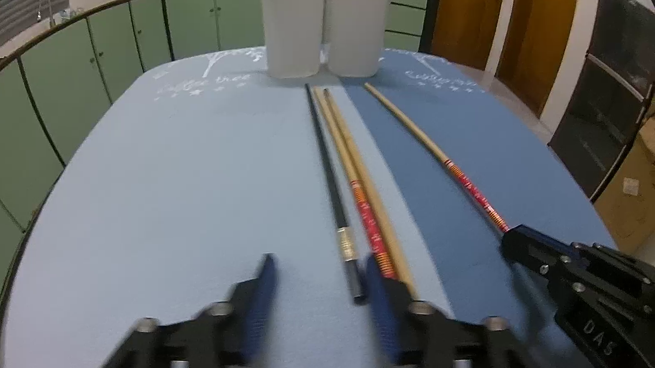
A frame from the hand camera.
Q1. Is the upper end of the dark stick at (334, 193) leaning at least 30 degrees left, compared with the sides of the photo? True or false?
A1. false

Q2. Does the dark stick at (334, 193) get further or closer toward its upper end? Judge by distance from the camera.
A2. further

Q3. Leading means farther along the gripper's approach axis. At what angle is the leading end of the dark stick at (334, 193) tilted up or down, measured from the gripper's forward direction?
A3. up by 32 degrees

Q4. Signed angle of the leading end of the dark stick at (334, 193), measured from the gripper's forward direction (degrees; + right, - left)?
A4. -9

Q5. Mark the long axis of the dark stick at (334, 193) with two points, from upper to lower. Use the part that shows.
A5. (306, 84) and (360, 303)

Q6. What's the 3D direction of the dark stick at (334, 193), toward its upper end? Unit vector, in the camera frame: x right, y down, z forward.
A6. [-0.16, -0.70, 0.69]

